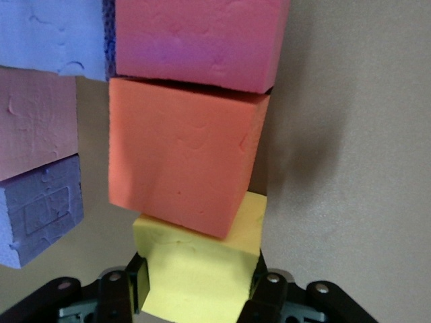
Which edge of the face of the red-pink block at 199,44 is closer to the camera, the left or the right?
Right
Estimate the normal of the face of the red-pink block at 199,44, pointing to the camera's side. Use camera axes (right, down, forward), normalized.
x=-0.28, y=0.30, z=-0.91
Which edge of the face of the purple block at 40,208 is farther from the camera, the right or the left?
Right
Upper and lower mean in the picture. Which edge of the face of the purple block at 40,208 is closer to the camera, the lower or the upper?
Upper
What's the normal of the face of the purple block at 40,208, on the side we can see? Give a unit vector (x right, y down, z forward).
x=0.97, y=0.18, z=-0.18
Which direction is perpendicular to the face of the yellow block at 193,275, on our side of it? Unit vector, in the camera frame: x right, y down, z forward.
x=-0.23, y=0.31, z=-0.92
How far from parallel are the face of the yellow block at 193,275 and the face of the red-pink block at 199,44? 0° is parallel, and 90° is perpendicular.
3 deg
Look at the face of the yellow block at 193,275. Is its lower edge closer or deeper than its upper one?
Deeper
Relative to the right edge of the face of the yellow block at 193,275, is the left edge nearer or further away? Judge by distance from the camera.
Further away
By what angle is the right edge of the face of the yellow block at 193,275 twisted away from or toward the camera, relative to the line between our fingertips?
13 deg toward
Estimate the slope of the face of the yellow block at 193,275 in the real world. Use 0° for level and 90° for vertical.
2 deg
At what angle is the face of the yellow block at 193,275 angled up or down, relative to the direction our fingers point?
14 deg down
